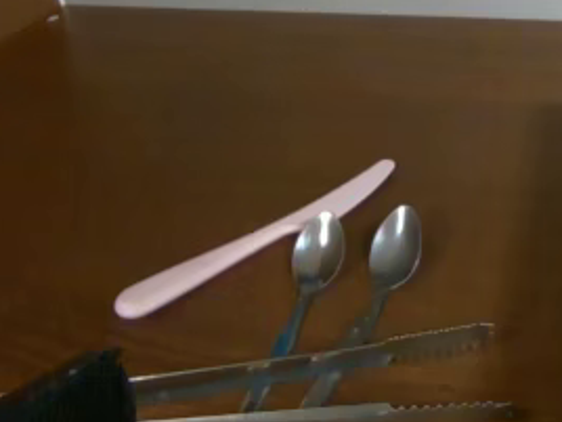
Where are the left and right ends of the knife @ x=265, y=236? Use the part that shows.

x=115, y=310 and x=397, y=171

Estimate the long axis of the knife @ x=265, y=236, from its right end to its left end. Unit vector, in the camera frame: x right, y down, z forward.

(-0.87, 0.42, -0.28)

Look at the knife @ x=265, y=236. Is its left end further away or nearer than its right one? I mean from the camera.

nearer

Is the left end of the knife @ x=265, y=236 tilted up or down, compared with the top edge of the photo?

down

